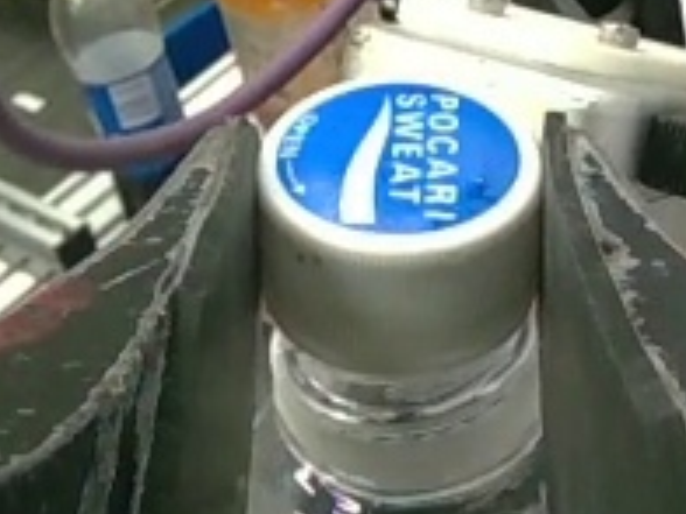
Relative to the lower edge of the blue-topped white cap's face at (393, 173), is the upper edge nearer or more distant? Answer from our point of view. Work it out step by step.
Normal (right, down, forward): x=-0.03, y=-0.65, z=-0.76
Result: more distant
